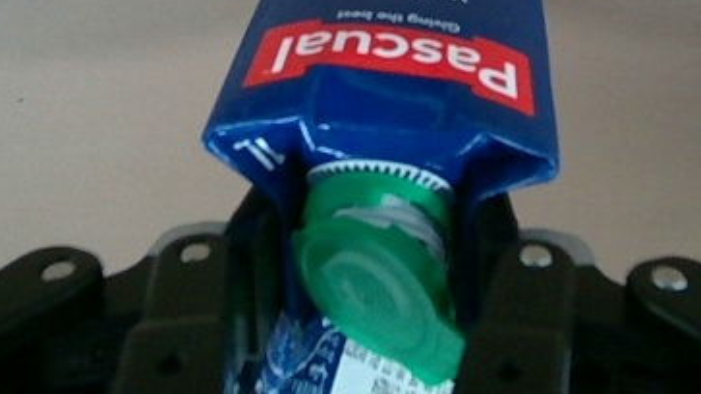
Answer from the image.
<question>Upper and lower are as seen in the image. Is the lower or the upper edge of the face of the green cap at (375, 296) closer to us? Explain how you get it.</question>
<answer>Normal (right, down, forward): [-0.39, 0.56, -0.73]
Result: the upper edge</answer>
